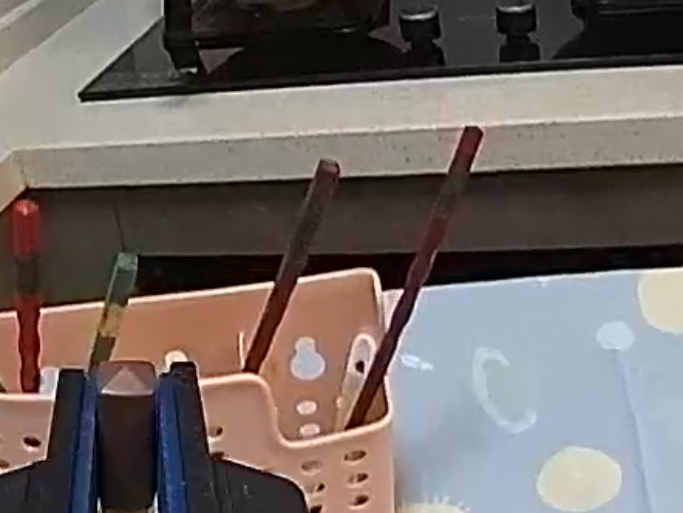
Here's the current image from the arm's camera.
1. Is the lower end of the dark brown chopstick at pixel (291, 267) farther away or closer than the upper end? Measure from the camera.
Farther away.
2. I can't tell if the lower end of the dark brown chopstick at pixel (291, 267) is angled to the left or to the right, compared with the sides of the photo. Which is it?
Left.
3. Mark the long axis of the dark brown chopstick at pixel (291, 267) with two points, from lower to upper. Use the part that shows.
(248, 373) and (332, 161)
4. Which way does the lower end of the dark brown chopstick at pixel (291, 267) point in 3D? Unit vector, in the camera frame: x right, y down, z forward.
x=-0.34, y=0.82, z=0.47
